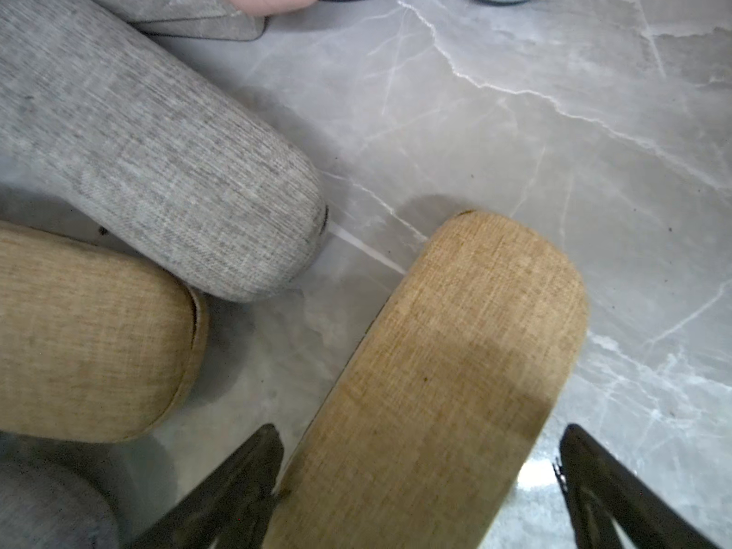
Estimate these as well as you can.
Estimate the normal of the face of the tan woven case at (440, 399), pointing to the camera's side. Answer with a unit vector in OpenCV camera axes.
[-0.15, -0.17, -0.97]
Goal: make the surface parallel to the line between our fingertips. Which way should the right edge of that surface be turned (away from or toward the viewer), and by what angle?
turn it 1 degree toward the viewer
